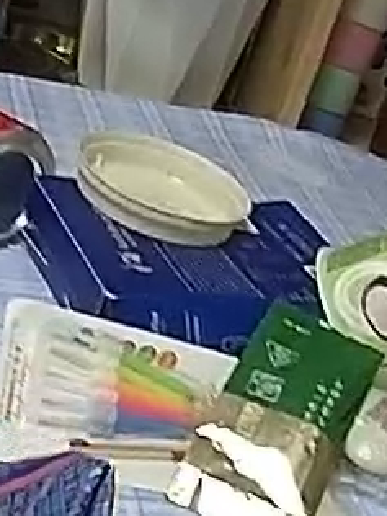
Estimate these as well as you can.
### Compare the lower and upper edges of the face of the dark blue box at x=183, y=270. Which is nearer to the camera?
the lower edge

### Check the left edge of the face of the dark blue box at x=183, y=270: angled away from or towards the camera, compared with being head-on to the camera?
towards

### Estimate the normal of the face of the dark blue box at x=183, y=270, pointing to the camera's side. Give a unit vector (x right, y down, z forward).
[0.34, -0.85, -0.41]

